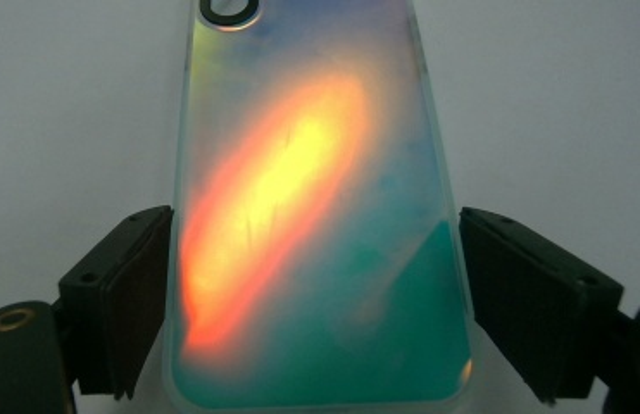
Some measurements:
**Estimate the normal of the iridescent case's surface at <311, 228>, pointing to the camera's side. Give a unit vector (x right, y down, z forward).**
(0.11, -0.32, -0.94)

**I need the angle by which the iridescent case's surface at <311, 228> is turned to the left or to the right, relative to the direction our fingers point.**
0 deg.

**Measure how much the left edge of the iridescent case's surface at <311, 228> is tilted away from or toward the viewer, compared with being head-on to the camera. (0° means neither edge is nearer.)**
5 deg toward.

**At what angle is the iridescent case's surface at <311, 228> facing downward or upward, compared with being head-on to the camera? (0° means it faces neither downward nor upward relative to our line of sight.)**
16 deg up.

